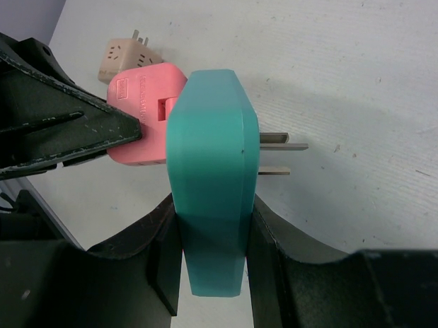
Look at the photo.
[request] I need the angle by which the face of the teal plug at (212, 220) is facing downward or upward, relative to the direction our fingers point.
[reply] up by 8°
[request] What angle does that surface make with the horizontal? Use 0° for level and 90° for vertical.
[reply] 59°
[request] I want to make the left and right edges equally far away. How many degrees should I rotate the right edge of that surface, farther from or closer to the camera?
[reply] turn it farther from the camera by 3°
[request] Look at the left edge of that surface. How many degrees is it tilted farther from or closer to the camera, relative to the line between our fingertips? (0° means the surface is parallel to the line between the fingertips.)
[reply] farther by 1°
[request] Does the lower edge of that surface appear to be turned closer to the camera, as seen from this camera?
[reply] no
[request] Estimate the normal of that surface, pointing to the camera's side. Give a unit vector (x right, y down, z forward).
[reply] [-0.02, 0.67, -0.74]
